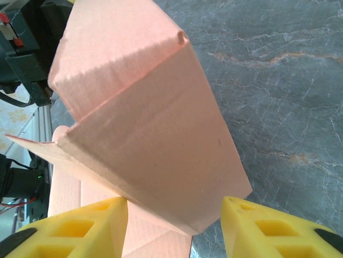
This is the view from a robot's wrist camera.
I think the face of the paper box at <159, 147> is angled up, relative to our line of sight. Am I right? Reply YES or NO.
NO

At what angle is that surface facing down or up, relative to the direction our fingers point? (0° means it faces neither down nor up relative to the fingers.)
8 deg down

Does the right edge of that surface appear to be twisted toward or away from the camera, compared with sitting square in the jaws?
Away from the camera

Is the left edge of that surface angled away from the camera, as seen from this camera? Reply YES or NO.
NO

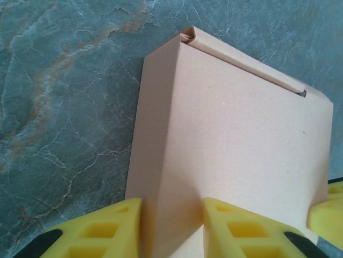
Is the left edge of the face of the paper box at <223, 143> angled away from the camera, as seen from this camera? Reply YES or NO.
NO

